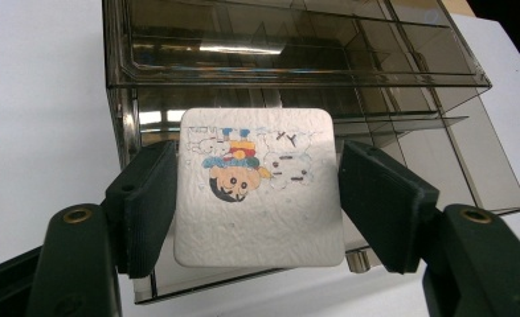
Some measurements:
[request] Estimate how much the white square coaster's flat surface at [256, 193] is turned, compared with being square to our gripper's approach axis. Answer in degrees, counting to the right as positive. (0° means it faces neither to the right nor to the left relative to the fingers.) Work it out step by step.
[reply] Normal (right, down, forward): [0.11, -0.27, -0.96]
Fingers: [-0.07, -0.30, 0.95]
Result: 3
